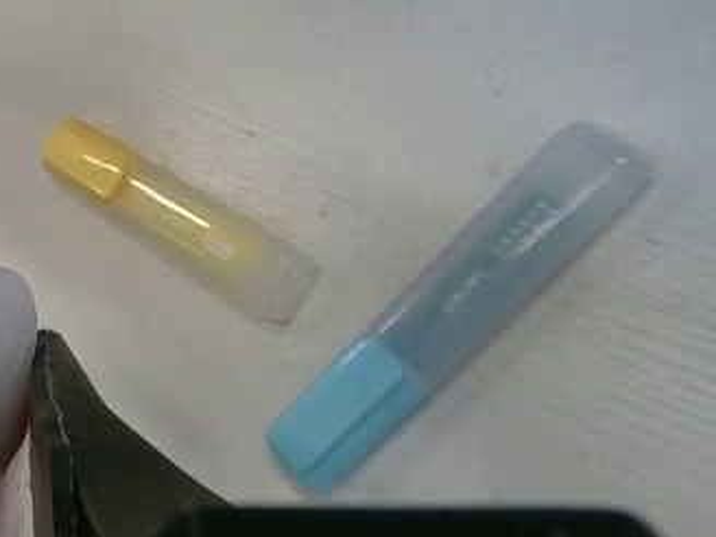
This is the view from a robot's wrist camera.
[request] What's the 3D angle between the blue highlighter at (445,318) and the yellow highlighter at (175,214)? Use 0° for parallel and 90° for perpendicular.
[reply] 80 deg
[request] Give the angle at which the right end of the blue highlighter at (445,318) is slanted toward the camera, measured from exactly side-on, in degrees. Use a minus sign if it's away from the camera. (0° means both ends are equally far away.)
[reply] 0
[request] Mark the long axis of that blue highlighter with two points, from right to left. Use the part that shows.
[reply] (628,142) and (283,471)
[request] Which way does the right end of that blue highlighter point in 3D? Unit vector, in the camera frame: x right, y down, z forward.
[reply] (0.68, -0.73, -0.02)
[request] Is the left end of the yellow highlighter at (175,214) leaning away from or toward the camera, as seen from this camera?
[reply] away from the camera
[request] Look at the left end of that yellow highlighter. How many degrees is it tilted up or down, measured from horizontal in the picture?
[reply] up by 34 deg
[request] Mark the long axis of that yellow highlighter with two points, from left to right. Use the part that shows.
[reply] (50,131) and (305,301)
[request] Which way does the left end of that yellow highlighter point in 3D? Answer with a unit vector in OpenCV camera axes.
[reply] (-0.79, -0.51, 0.34)
